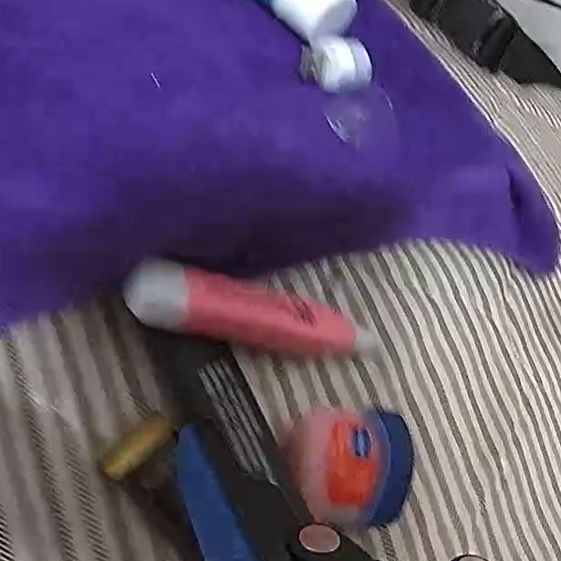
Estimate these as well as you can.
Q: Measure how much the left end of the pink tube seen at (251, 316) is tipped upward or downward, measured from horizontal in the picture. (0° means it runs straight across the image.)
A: 14° up
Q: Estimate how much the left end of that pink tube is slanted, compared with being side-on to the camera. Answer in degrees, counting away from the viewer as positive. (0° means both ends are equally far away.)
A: -34
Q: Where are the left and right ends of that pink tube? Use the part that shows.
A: (125, 285) and (376, 348)
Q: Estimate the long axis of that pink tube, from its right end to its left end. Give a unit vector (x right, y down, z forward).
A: (-0.80, -0.23, -0.56)
